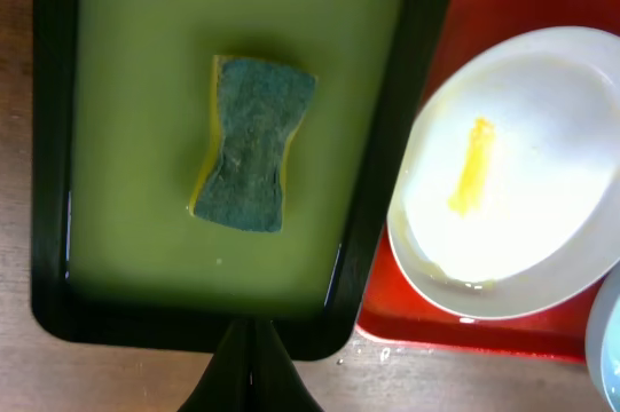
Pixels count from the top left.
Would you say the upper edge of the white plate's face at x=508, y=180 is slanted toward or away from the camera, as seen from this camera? Toward
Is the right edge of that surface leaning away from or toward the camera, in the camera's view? Away
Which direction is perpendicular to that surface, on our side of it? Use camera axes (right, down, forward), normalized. [0.23, 0.30, -0.92]
